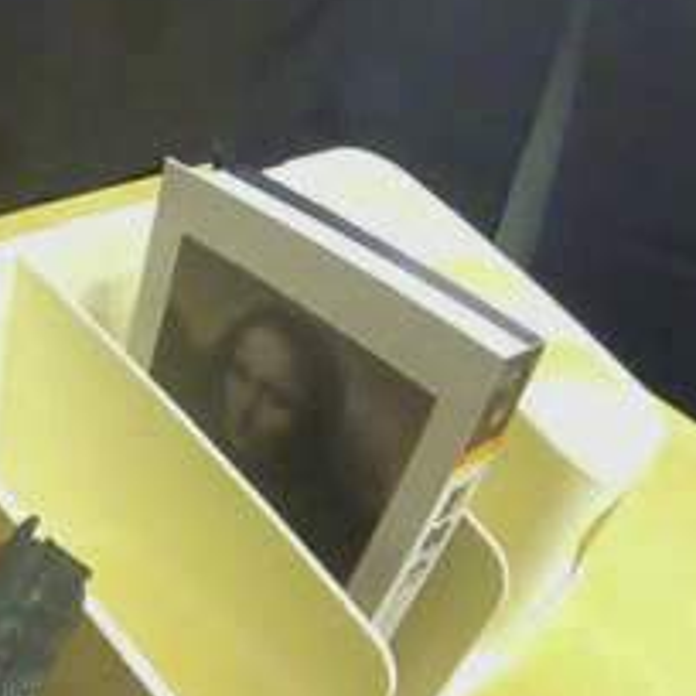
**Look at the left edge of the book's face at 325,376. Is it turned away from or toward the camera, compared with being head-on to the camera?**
away from the camera

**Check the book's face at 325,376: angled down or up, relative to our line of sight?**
down

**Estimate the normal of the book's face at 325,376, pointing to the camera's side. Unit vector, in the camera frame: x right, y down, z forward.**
x=-0.67, y=0.17, z=-0.73

